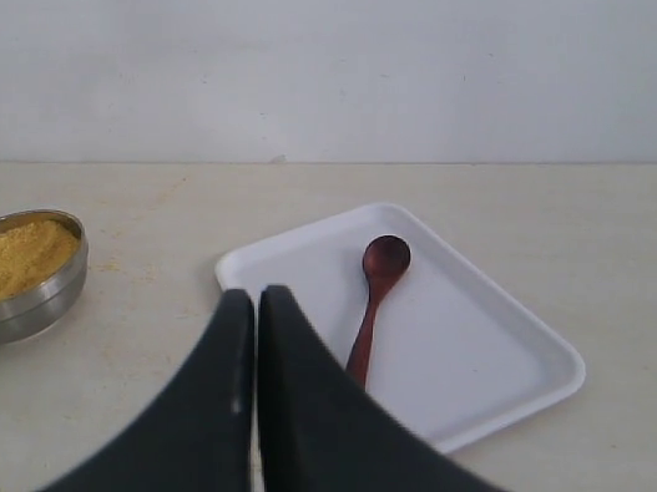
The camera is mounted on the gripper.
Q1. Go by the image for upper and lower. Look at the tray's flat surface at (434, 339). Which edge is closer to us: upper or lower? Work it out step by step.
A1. Normal (right, down, forward): x=-0.08, y=-0.81, z=-0.58
Result: lower

